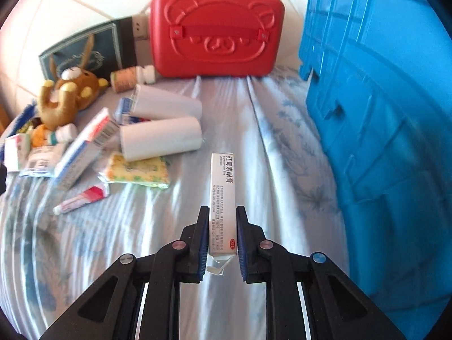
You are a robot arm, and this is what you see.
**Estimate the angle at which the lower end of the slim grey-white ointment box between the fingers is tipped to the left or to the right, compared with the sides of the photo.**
1 degree left

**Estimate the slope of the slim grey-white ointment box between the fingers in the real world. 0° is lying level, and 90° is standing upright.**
4 degrees

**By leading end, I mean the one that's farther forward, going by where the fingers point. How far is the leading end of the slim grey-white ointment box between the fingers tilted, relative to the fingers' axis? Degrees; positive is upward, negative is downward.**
42

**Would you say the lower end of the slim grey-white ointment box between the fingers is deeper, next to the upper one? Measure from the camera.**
no

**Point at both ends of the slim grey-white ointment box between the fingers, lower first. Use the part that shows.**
(222,274) and (223,152)

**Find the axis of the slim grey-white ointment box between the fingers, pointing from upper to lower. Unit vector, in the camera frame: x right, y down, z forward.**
(0.00, 0.85, -0.53)

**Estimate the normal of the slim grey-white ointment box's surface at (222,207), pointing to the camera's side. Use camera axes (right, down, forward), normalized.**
(0.06, -0.54, -0.84)

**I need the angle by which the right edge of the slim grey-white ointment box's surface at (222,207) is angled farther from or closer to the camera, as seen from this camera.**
2 degrees farther

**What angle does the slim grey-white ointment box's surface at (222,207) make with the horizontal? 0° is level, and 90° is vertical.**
4 degrees

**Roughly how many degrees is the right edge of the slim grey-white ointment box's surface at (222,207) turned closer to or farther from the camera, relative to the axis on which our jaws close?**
2 degrees farther

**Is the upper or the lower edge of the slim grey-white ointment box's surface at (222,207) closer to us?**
lower

